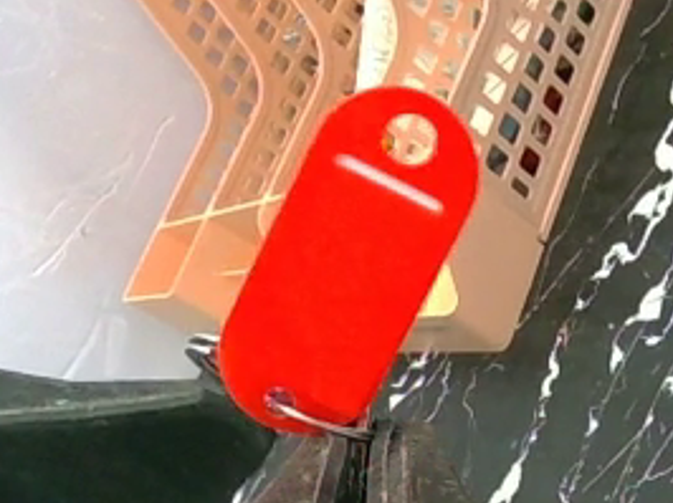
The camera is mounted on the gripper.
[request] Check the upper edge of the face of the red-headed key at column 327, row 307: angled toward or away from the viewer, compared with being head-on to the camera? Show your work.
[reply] Normal (right, down, forward): x=-0.02, y=-0.21, z=-0.98
Result: away from the viewer
